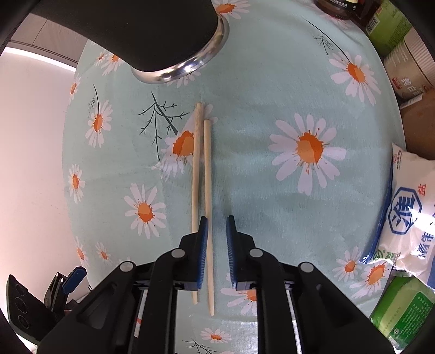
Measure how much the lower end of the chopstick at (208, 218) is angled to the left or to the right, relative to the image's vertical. 1° to the right
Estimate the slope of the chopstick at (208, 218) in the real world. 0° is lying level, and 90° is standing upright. 1°
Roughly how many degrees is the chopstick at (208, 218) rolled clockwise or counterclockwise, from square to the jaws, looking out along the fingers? 1° counterclockwise
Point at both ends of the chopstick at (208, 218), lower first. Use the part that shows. (212, 316) and (207, 119)
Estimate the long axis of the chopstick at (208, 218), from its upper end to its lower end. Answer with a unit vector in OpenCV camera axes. x=0.01, y=1.00, z=0.05
